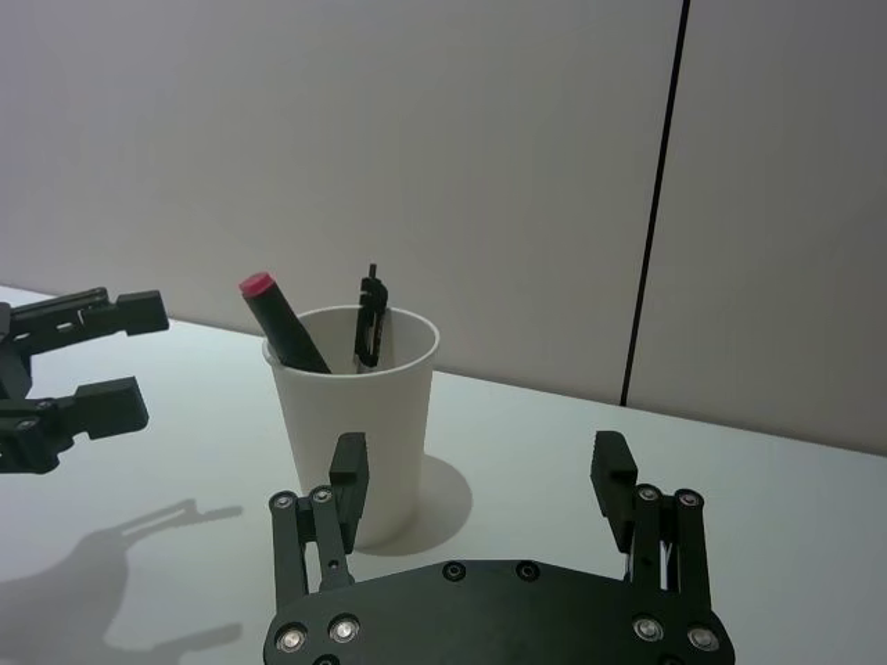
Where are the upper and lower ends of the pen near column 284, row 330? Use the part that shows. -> column 248, row 278 and column 319, row 379
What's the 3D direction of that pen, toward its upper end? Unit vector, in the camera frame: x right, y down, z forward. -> x=-0.35, y=-0.74, z=-0.58
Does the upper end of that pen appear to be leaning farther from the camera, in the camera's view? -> Nope.
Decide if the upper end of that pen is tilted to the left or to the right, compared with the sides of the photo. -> Left.
